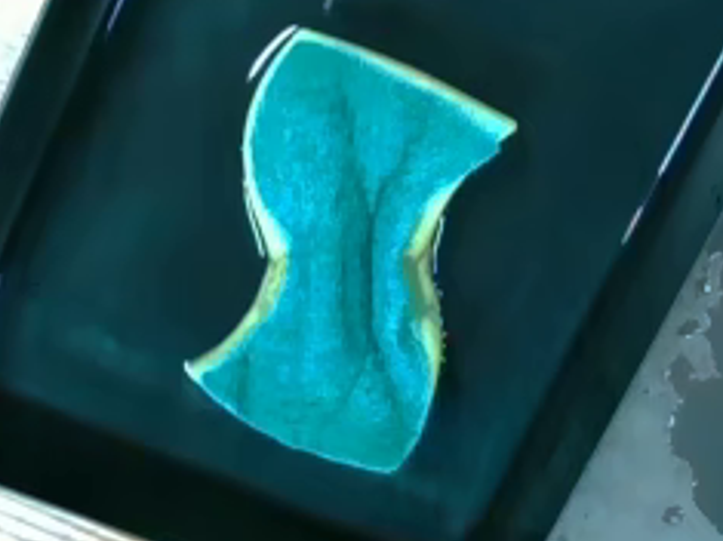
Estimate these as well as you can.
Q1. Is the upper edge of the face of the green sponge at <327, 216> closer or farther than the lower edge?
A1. Closer

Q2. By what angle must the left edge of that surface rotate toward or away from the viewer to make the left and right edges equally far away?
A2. Turn it toward the viewer by 4°

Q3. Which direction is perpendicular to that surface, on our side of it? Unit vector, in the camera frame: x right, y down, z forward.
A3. x=-0.03, y=0.26, z=-0.96

